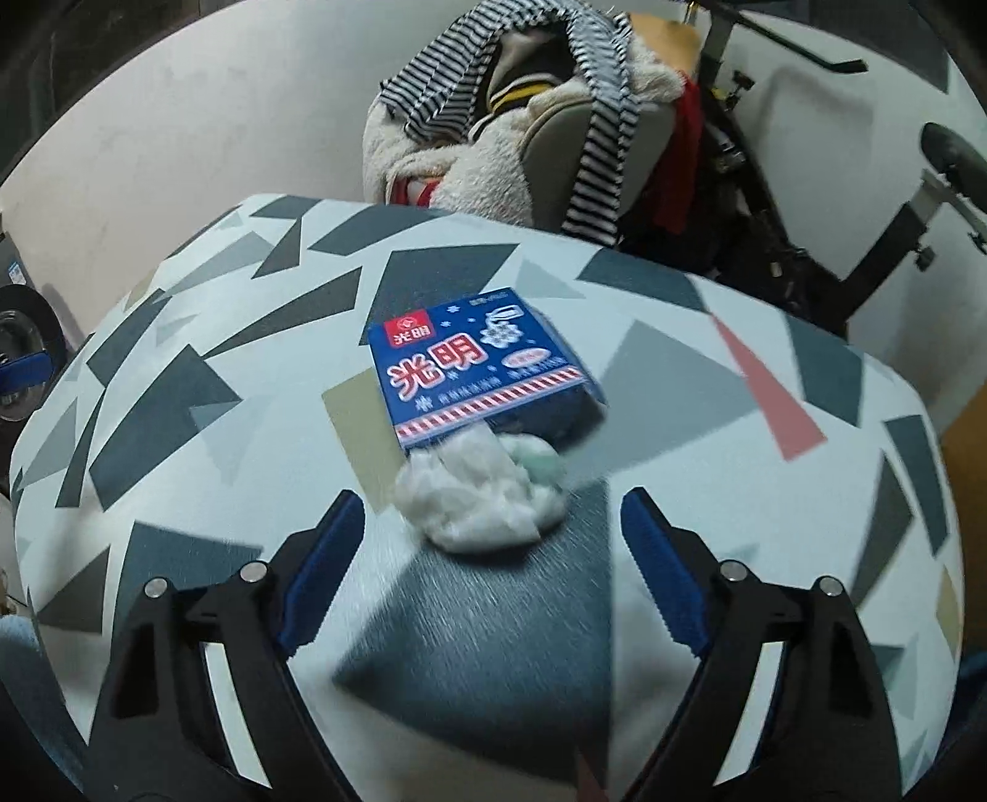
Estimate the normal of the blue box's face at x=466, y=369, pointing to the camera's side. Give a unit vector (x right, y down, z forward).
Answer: (-0.04, -0.62, -0.78)
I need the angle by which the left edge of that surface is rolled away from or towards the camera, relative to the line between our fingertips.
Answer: 2 deg away
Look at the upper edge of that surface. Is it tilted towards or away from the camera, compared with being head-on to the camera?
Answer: Away
